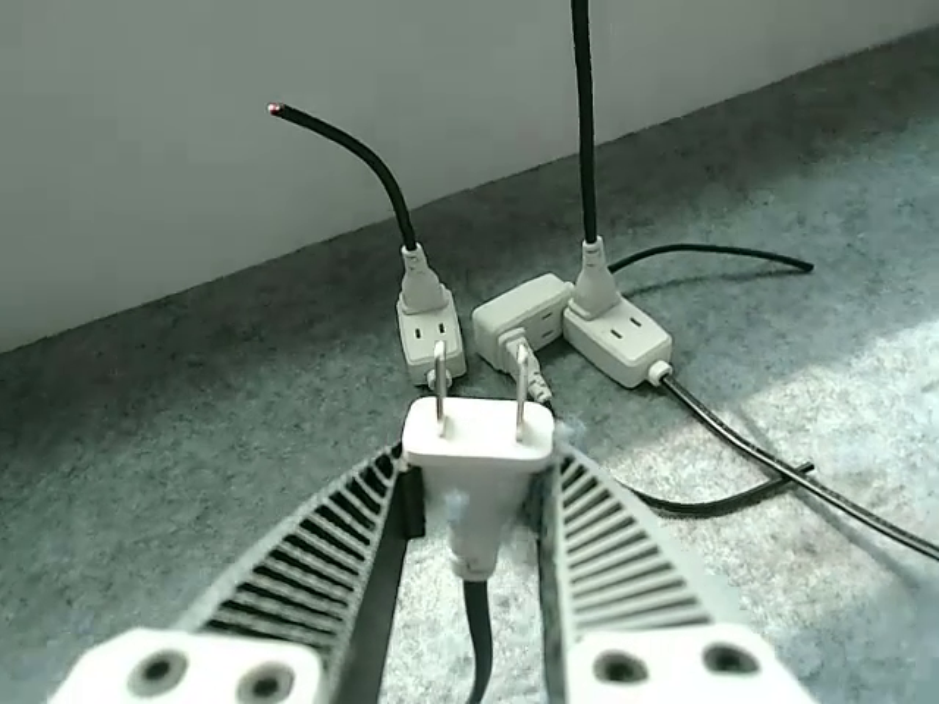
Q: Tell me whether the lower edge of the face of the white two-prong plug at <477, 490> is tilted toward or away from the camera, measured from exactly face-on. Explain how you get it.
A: Normal (right, down, forward): [-0.09, 0.54, -0.84]
Result: Away.
